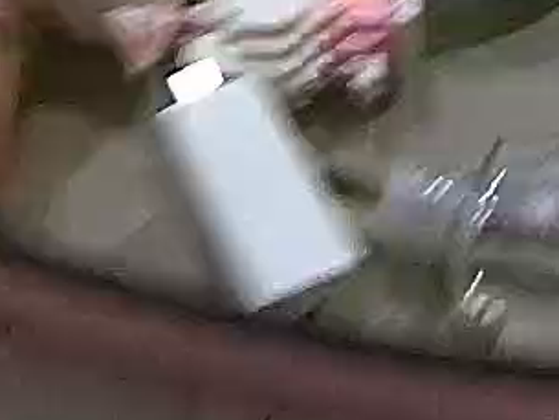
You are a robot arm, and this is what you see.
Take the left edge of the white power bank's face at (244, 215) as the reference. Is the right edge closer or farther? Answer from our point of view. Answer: closer
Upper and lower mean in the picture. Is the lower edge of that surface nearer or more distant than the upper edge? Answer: nearer
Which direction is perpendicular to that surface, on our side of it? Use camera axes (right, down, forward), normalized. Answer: x=-0.11, y=-0.45, z=-0.89
